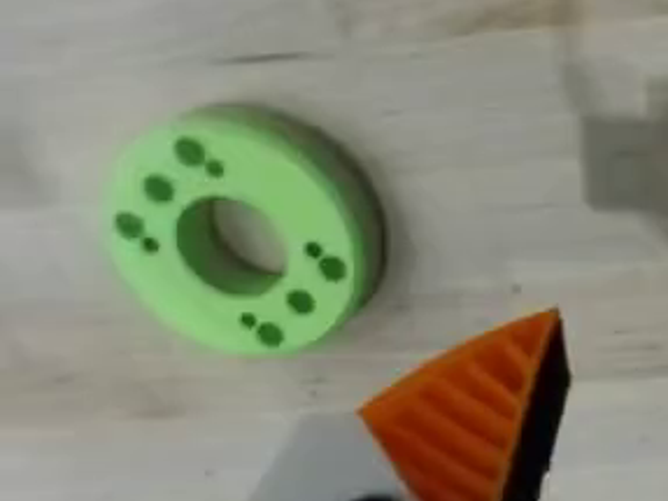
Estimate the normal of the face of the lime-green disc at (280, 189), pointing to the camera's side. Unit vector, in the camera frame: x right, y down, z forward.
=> [-0.42, 0.37, -0.83]
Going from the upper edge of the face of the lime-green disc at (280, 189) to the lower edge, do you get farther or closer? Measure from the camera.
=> Farther.
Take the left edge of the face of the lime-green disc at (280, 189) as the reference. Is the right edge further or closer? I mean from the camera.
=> Closer.
